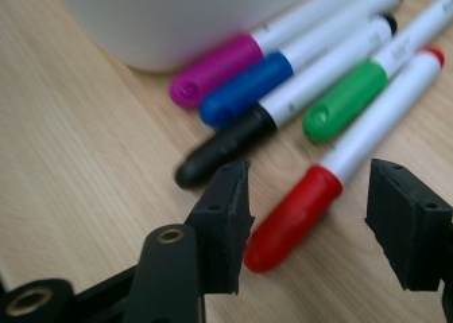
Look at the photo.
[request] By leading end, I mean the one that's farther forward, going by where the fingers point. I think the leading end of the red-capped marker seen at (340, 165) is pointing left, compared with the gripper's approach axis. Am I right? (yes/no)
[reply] no
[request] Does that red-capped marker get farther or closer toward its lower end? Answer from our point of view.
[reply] closer
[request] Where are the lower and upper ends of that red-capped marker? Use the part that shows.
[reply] (249, 267) and (440, 51)
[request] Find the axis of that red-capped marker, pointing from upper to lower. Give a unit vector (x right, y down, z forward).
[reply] x=-0.71, y=0.68, z=-0.17
